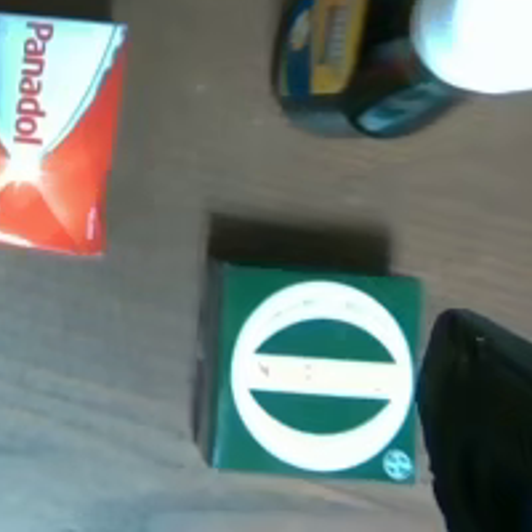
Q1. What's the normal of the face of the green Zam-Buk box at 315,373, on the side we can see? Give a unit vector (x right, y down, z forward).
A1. [0.31, 0.14, -0.94]

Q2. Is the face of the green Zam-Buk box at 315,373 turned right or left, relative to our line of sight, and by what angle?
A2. Right by 21°.

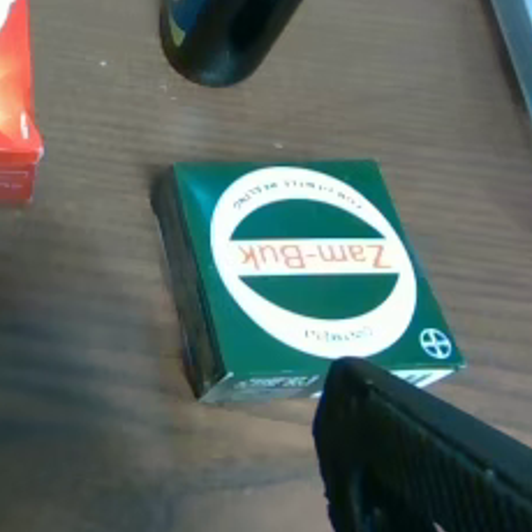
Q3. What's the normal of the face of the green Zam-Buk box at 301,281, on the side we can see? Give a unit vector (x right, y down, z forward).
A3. [0.40, -0.41, -0.82]

